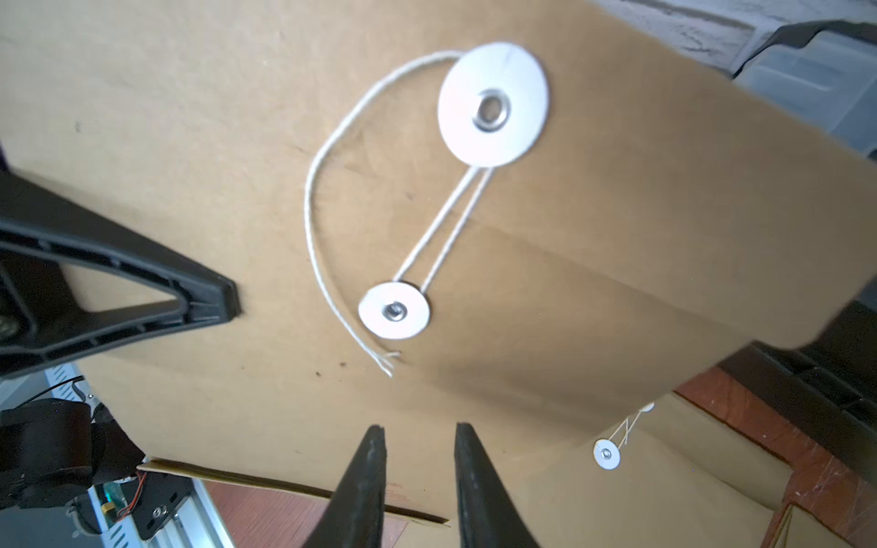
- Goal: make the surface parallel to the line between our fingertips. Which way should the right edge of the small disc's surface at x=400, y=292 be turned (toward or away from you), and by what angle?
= 0 deg.
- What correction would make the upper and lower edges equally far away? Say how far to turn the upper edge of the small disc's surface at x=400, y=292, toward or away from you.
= Turn it 42 deg away from me.
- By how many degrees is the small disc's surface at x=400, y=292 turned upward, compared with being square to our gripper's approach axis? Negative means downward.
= -11
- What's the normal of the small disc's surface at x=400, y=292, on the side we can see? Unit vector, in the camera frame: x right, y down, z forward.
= (0.03, 0.62, -0.78)
